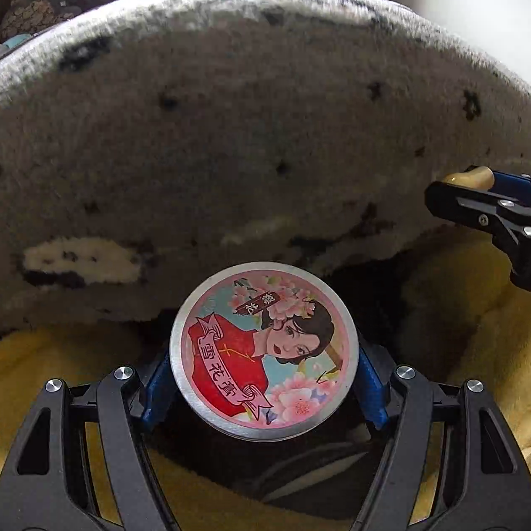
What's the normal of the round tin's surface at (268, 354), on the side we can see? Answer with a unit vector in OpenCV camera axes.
(0.04, -0.56, -0.83)
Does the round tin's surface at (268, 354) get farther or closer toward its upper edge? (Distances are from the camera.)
Farther.
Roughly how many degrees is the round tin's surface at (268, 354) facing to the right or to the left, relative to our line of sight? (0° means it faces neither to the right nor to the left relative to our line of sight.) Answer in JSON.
{"direction": "right", "degrees": 3}
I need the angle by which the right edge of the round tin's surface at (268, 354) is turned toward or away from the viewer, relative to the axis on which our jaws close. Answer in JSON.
{"direction": "away", "degrees": 2}
